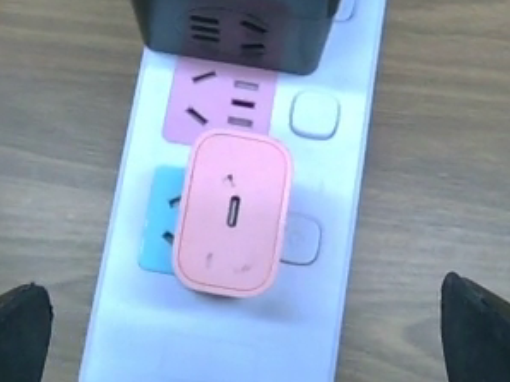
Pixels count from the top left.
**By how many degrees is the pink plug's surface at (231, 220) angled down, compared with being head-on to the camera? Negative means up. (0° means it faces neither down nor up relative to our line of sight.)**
-11

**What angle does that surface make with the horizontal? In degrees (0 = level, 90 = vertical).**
3°.

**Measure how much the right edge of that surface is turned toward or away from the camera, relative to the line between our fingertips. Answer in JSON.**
{"direction": "away", "degrees": 2}

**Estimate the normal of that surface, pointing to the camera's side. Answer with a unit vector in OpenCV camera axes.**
[0.01, -0.23, -0.97]

